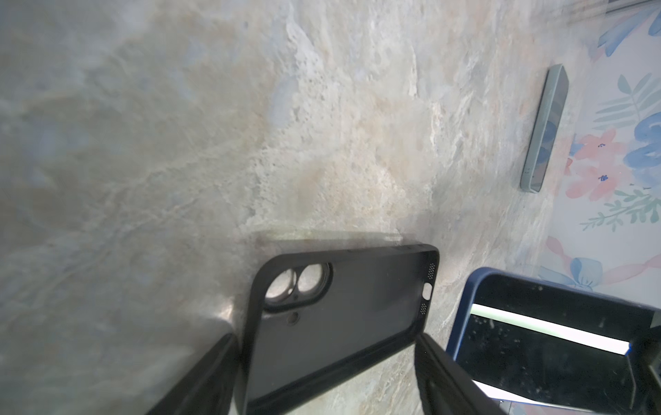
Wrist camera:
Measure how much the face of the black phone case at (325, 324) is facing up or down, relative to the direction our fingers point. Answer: 11 degrees up
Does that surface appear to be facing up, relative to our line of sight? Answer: no
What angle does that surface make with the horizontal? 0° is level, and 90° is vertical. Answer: 2 degrees
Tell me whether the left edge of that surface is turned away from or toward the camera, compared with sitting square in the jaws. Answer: toward the camera
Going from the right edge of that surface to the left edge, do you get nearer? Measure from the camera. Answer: yes
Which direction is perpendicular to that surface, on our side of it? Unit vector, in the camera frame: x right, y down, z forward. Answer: x=0.61, y=0.20, z=-0.77
